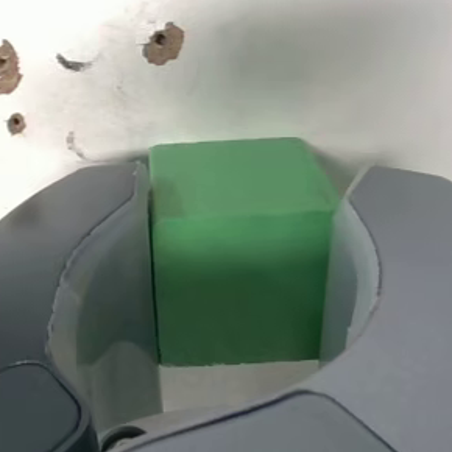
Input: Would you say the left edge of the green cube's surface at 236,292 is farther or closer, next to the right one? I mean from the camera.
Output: Closer.
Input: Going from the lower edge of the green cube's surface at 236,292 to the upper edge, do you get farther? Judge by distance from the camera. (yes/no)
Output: No.
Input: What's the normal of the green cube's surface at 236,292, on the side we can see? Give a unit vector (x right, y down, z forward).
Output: [0.12, 0.40, -0.91]
